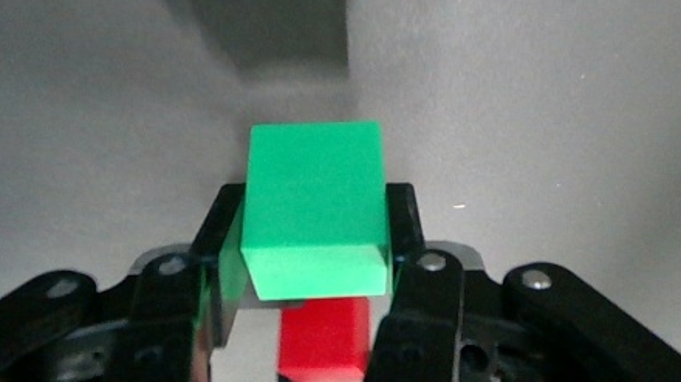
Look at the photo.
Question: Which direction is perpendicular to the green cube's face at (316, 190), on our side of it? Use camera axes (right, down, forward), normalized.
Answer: x=-0.02, y=-0.48, z=-0.88

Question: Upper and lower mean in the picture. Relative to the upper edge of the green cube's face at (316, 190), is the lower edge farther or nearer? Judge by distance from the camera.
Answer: nearer

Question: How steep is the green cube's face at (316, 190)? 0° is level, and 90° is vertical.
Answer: 88°

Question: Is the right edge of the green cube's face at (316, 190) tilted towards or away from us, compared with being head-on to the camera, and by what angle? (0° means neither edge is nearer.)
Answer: towards us by 3°

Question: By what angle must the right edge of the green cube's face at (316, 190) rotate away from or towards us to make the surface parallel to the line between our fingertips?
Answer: turn it towards us by 1°

